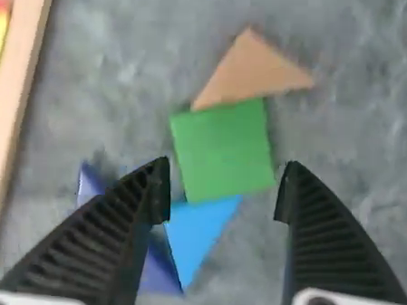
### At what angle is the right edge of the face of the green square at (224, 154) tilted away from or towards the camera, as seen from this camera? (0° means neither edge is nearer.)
5° away from the camera

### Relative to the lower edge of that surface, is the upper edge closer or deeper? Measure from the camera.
closer

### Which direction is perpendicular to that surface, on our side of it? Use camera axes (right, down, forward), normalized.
x=0.03, y=0.31, z=-0.95

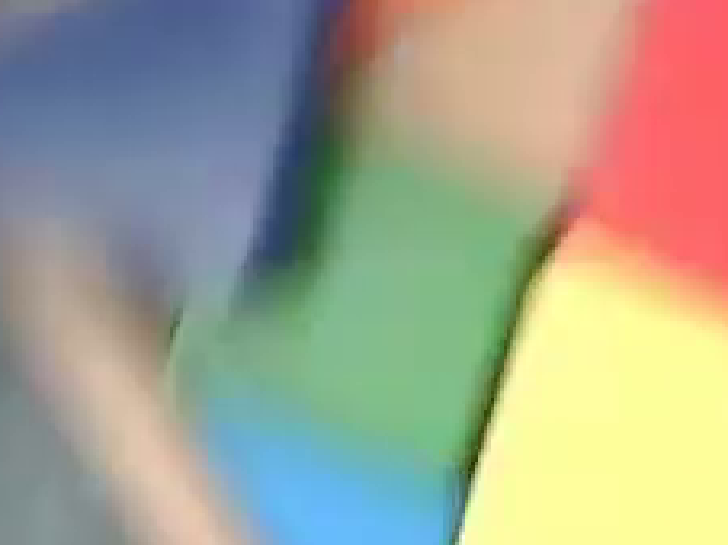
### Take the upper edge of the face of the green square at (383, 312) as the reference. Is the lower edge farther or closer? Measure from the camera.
farther

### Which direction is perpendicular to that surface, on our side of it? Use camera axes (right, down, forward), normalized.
x=-0.39, y=0.16, z=-0.91

